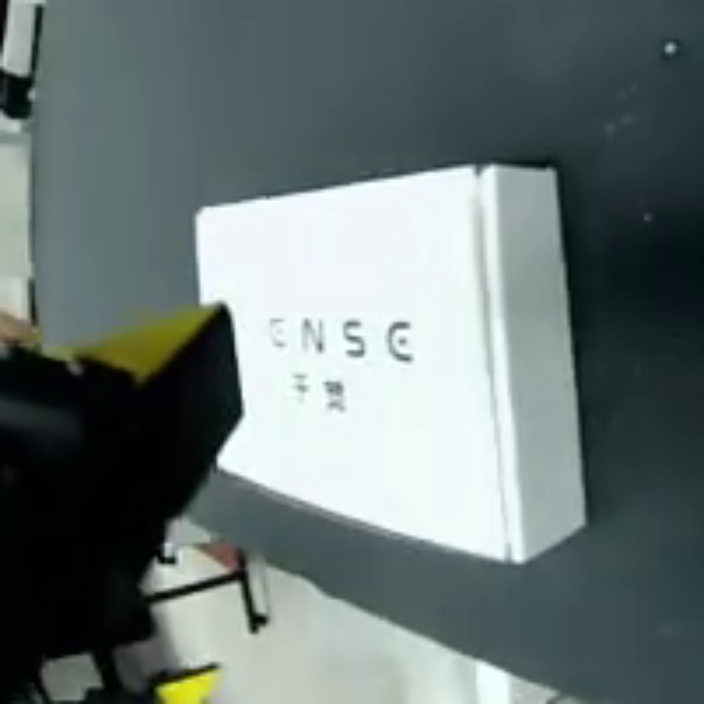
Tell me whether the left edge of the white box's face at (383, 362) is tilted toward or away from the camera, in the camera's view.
away from the camera

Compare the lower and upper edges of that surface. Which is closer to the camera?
the upper edge

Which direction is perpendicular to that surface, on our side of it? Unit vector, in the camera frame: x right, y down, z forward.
(-0.77, 0.13, -0.62)

